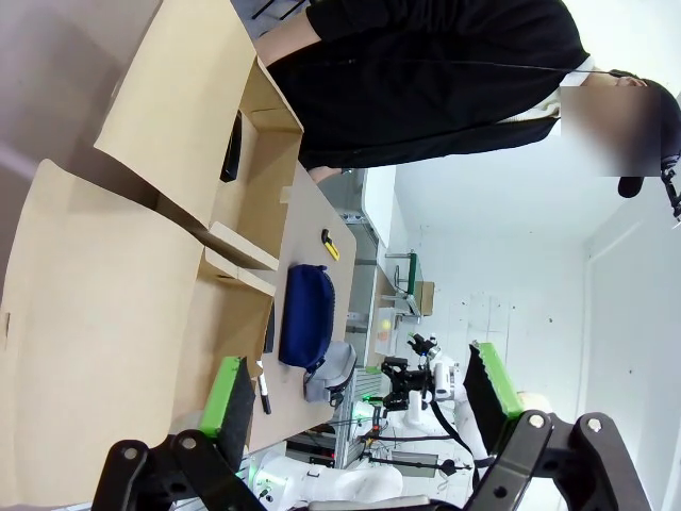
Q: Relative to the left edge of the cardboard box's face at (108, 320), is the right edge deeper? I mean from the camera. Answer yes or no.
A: Yes
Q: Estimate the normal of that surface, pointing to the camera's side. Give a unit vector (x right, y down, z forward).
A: x=0.95, y=0.03, z=-0.31
